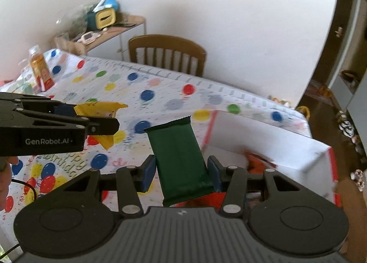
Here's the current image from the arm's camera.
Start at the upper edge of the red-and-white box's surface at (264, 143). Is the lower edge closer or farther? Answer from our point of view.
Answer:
Farther
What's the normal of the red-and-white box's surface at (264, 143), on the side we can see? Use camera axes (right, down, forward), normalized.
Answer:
x=-0.34, y=0.66, z=-0.68
